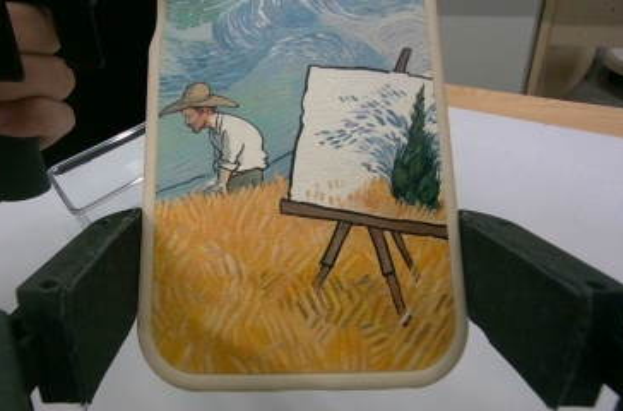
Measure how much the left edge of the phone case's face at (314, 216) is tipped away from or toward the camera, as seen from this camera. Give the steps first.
Normal (right, down, forward): [0.11, -0.12, -0.99]
Result: toward the camera by 7°
